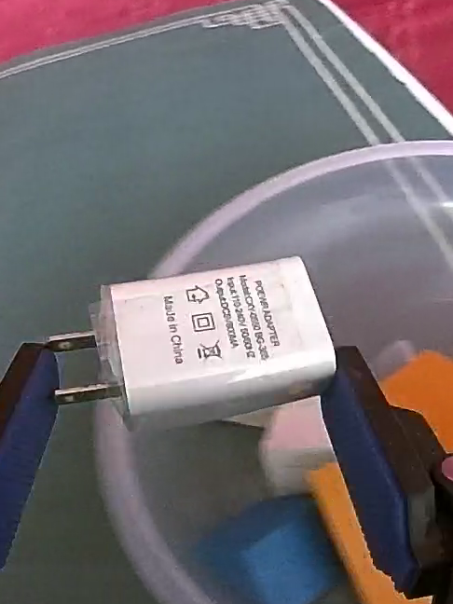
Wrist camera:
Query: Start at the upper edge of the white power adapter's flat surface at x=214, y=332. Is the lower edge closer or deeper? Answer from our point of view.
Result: closer
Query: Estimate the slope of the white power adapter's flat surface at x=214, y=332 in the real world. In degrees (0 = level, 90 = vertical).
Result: 21 degrees
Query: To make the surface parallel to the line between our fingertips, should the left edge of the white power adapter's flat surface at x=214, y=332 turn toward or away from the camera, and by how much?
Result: turn it 1 degree away from the camera
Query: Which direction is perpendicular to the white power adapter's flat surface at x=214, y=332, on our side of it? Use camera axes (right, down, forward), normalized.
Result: (0.09, -0.48, -0.87)
